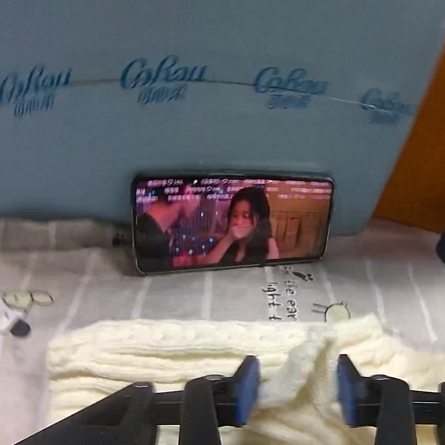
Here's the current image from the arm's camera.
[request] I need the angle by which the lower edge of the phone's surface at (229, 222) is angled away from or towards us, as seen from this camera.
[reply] 13 degrees away from us
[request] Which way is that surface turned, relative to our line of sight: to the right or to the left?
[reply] To the right
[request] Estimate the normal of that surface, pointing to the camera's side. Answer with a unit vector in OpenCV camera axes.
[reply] x=0.24, y=0.21, z=-0.95
